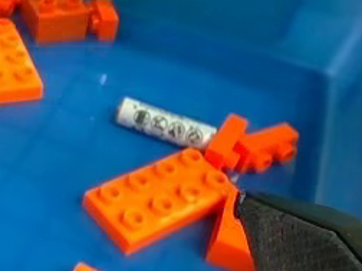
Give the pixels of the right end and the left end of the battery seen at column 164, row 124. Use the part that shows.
column 212, row 141 and column 117, row 108
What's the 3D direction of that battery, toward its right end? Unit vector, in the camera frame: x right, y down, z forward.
x=0.94, y=0.35, z=-0.06
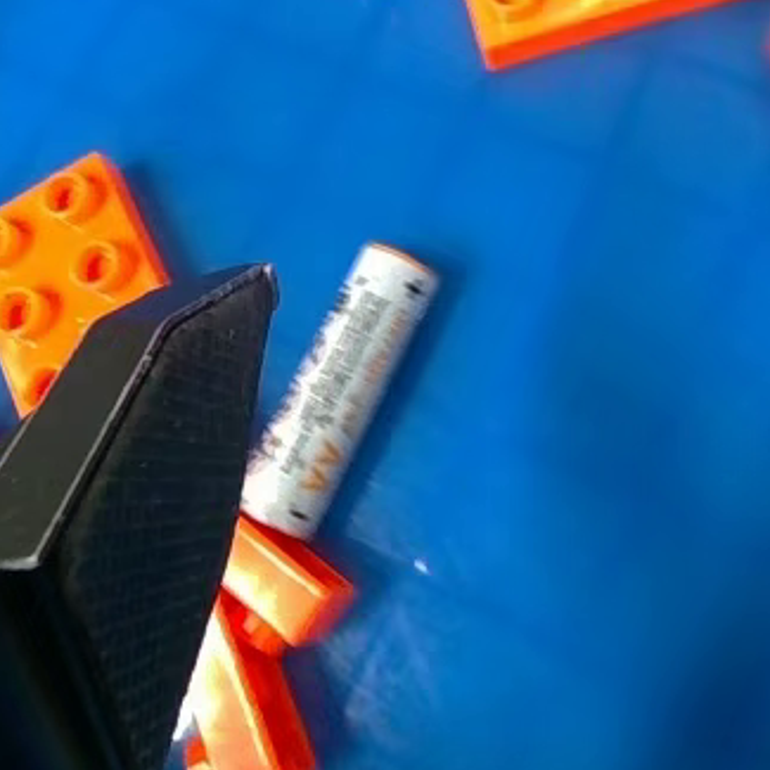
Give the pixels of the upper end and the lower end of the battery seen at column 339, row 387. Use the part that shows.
column 406, row 255 and column 269, row 527
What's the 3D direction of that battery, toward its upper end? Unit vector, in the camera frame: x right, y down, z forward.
x=0.44, y=-0.90, z=0.05
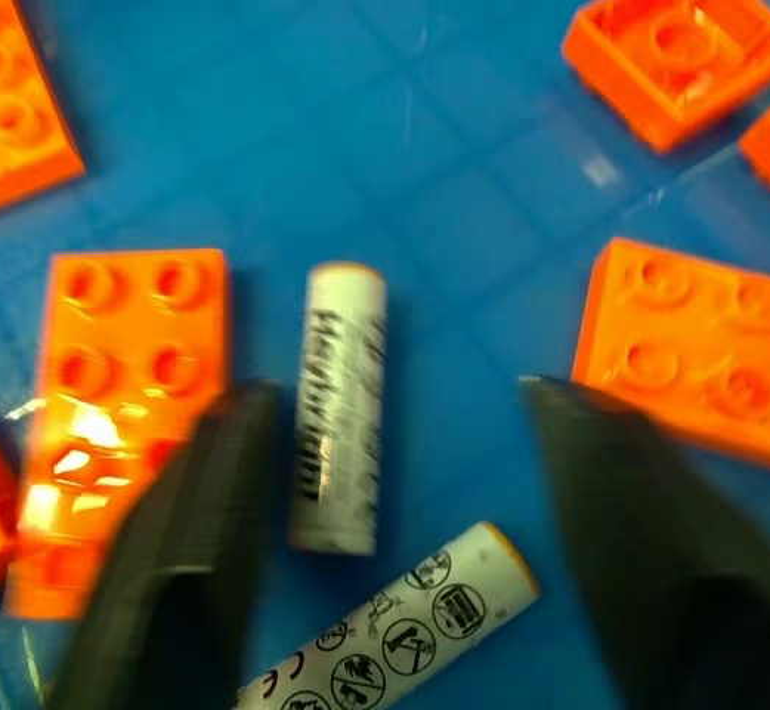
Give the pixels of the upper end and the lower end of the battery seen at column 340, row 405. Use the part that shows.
column 346, row 263 and column 334, row 553
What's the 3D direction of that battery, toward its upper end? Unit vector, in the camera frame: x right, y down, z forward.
x=0.02, y=-0.97, z=0.25
